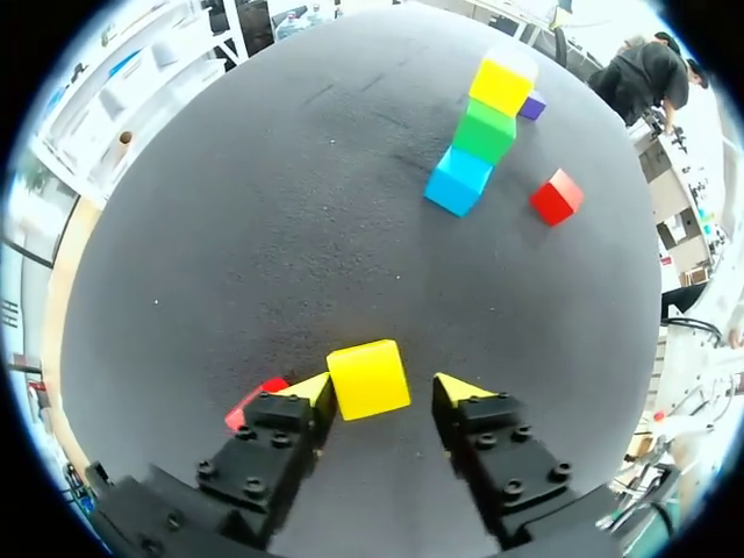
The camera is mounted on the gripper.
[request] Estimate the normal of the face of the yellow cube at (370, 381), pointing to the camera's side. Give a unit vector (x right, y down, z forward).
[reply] x=0.06, y=-0.16, z=-0.98
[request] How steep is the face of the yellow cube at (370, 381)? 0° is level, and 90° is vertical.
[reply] 4°
